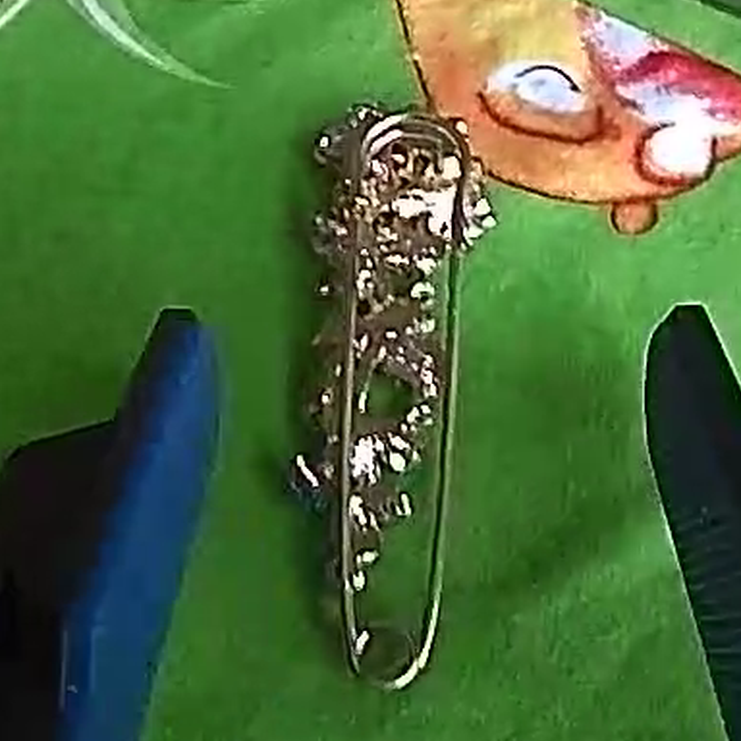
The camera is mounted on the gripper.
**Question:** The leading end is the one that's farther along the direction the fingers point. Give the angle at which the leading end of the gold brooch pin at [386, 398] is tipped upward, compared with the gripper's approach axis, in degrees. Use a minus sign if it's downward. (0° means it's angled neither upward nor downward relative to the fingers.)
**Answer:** 42

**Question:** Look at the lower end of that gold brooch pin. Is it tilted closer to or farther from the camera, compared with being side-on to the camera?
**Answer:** Closer

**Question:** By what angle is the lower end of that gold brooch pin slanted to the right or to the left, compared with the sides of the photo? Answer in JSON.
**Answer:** {"direction": "left", "degrees": 4}

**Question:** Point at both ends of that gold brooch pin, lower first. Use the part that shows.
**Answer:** [365, 688] and [408, 106]

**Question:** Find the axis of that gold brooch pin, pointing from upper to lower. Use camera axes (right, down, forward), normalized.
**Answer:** [-0.08, 0.95, -0.31]

